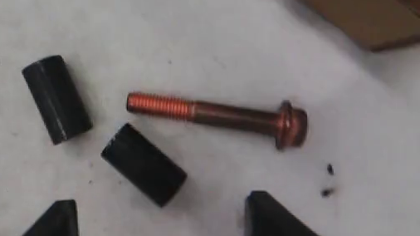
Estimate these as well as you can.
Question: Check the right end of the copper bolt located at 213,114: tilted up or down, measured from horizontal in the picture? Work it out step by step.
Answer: Ends: right 307,130; left 126,100
Result: down

